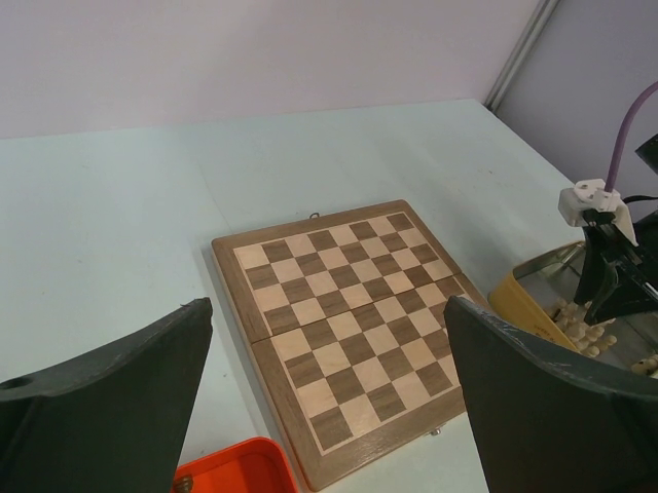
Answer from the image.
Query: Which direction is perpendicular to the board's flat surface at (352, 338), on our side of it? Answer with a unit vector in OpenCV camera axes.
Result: [0.21, -0.64, -0.74]
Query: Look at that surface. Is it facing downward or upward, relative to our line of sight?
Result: Upward.
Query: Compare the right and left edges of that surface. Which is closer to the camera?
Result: The left edge.
